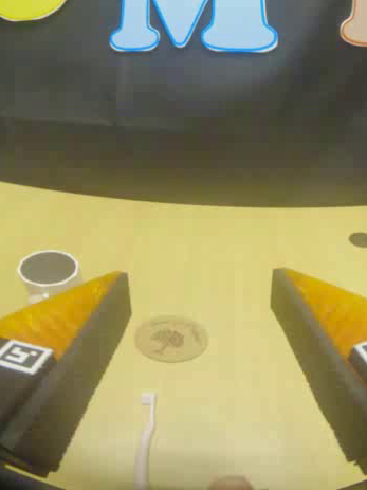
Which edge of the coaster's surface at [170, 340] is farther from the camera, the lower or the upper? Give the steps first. Normal (right, down, forward): [0.02, -0.76, -0.64]
Result: the upper edge
